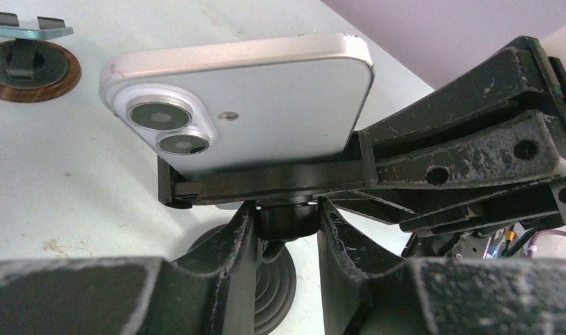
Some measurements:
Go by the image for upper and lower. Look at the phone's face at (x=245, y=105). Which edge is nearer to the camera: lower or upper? upper
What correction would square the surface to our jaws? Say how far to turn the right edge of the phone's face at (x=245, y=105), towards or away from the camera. turn it towards the camera by 7°
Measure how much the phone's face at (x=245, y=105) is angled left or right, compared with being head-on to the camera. right by 4°
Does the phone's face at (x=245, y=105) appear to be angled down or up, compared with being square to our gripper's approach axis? down
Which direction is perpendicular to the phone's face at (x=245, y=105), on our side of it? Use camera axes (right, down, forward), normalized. x=0.11, y=0.91, z=-0.41
